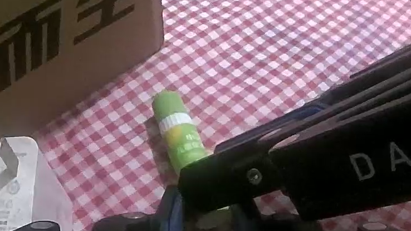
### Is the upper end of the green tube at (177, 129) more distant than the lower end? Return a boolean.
true

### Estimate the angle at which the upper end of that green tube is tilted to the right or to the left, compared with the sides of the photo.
21 deg left

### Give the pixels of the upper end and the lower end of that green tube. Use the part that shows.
(162, 90) and (193, 169)

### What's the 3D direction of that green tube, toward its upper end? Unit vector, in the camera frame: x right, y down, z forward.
(-0.33, -0.72, 0.61)

